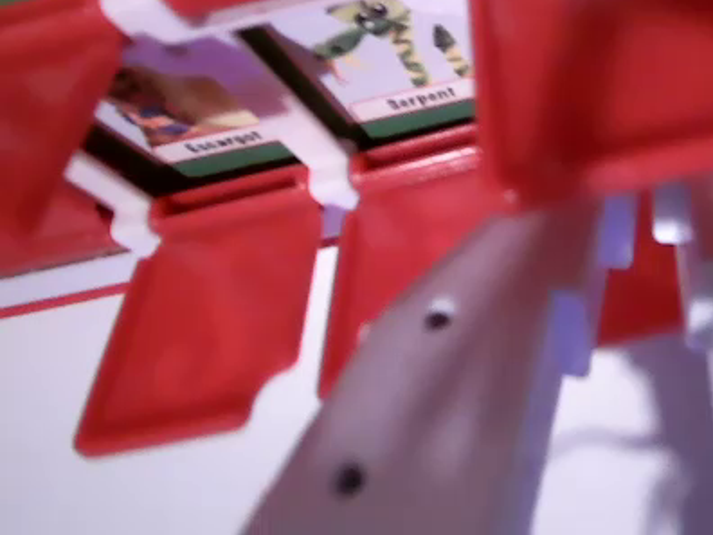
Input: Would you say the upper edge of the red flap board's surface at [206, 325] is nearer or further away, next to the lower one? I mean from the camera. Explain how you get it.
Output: Normal (right, down, forward): x=-0.38, y=-0.48, z=-0.79
Result: further away
